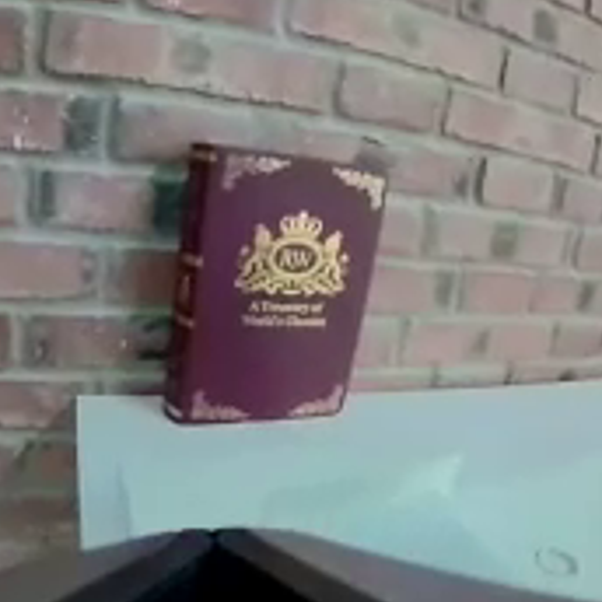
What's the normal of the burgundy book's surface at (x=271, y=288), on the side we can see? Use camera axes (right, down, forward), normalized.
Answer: (0.47, 0.29, -0.83)
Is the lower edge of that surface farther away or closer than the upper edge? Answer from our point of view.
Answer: Farther away
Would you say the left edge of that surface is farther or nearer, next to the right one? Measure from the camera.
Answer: Nearer
